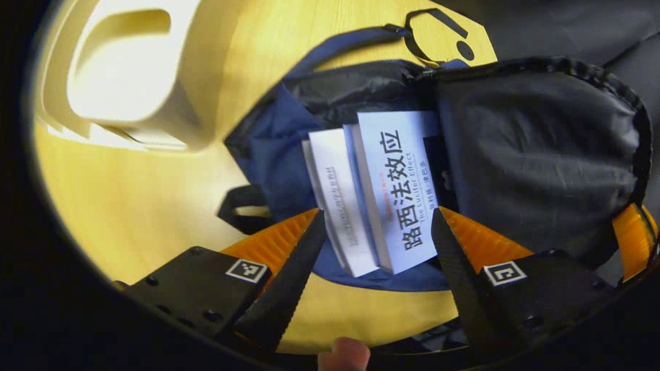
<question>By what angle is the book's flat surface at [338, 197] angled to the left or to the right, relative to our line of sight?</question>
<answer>to the right by 14 deg</answer>
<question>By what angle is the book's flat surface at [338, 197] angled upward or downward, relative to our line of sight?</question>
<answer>downward by 10 deg</answer>
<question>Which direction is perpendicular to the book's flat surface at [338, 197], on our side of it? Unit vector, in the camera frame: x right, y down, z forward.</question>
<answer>[0.20, 0.11, -0.97]</answer>
